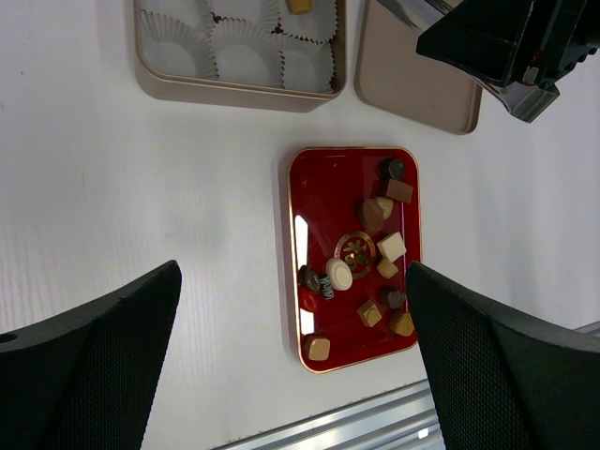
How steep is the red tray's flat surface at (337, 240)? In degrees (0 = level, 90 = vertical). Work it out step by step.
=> Normal (right, down, forward): (0.40, 0.04, -0.92)
Up: (0.41, 0.04, -0.91)
Result: 0 deg.
